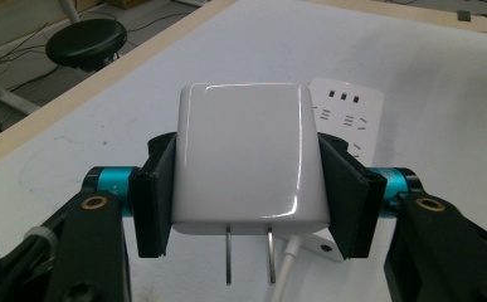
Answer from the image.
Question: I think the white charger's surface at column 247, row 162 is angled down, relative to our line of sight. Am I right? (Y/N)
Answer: N

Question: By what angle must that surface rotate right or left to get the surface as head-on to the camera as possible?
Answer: Turn it left by 3 degrees

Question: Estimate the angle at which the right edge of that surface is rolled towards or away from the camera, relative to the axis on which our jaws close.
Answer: Towards the camera by 3 degrees

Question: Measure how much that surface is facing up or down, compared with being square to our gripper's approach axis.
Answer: Up by 41 degrees

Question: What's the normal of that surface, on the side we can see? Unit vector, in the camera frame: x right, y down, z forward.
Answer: (0.03, -0.40, -0.92)

